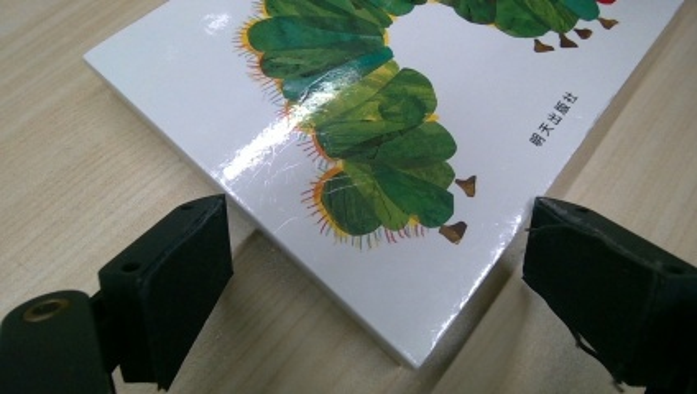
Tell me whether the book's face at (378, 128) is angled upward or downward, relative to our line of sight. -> up
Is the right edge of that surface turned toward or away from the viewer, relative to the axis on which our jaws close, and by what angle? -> away by 3°
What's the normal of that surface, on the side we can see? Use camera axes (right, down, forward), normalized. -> [0.06, -0.34, -0.94]
